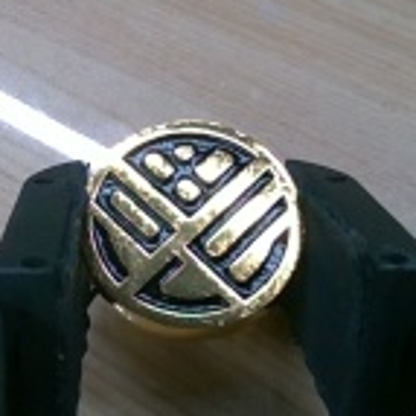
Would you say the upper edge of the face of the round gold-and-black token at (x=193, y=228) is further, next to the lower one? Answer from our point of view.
yes

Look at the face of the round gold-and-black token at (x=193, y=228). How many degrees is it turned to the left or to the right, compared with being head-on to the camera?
to the left by 1 degree

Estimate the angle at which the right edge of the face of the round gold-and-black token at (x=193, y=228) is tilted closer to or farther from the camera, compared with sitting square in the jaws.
closer to the camera by 7 degrees

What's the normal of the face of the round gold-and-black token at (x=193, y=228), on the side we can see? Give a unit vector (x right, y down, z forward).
(0.00, -0.37, -0.93)

